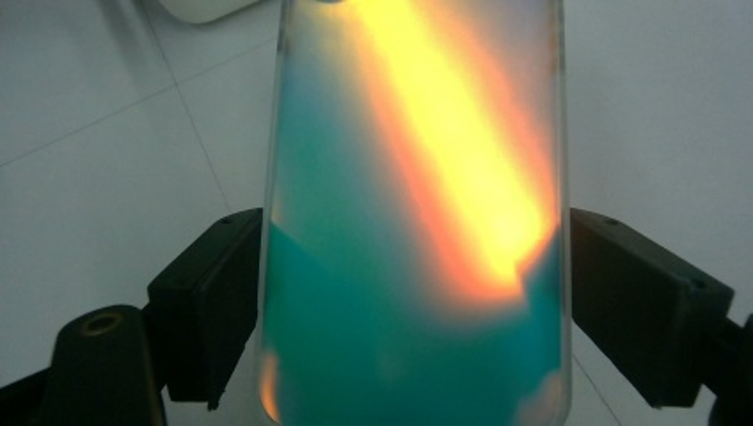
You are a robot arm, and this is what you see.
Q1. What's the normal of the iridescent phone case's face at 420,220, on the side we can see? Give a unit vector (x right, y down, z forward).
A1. [0.00, -0.12, -0.99]

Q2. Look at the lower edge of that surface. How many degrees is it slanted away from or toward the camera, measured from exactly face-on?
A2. Toward the camera by 6 degrees.

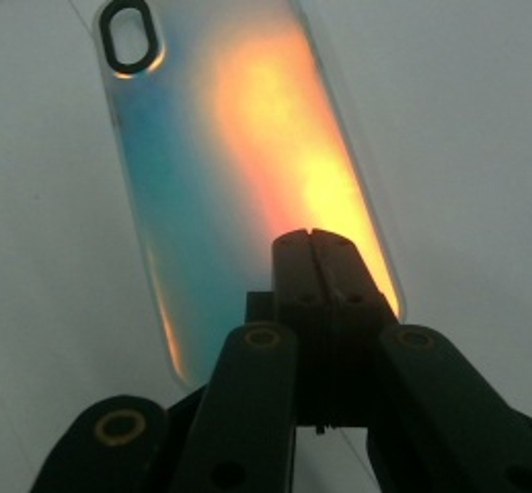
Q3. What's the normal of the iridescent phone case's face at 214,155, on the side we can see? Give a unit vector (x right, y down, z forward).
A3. [-0.11, -0.18, -0.98]

